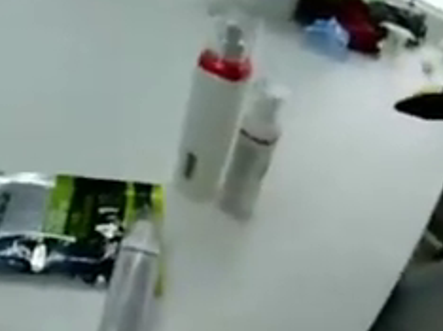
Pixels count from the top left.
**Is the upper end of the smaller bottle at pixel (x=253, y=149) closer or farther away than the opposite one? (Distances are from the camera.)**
closer

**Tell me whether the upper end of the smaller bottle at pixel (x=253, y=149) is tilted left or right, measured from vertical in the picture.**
right

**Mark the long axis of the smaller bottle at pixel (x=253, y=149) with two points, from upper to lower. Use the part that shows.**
(x=273, y=84) and (x=231, y=214)

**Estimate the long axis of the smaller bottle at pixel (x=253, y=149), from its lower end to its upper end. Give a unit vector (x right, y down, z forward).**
(0.24, -0.80, -0.55)

